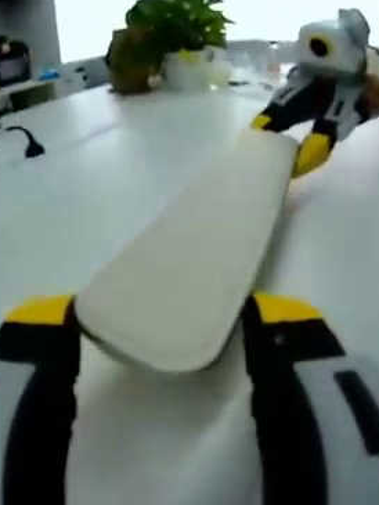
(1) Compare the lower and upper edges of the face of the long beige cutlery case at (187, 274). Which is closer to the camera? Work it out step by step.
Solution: Normal (right, down, forward): (0.08, -0.73, -0.68)
Result: Lower.
